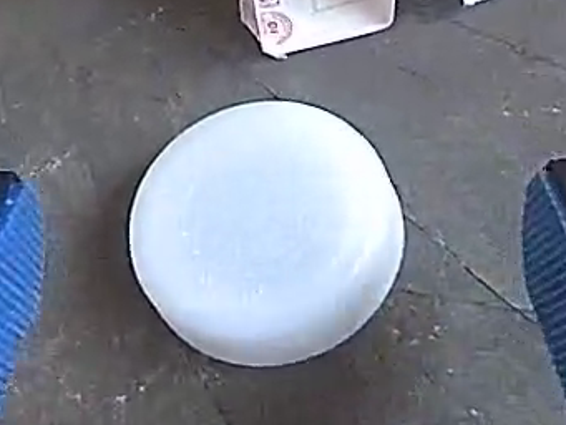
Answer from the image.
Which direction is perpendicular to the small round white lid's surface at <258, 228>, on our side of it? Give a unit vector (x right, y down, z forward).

x=-0.24, y=-0.34, z=-0.91

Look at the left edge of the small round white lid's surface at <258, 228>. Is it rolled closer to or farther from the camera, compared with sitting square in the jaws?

farther from the camera

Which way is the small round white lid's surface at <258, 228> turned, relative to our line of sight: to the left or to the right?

to the left

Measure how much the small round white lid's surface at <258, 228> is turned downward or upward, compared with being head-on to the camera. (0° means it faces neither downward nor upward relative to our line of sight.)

upward by 20°

